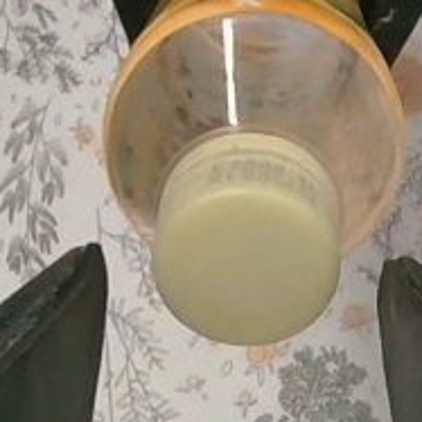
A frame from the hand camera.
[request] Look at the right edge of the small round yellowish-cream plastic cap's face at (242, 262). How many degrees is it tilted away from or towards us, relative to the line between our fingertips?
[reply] 1 degree away
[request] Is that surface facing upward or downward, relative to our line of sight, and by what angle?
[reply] 29 degrees down
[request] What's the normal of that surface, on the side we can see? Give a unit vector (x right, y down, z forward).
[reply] (-0.02, 0.43, -0.90)
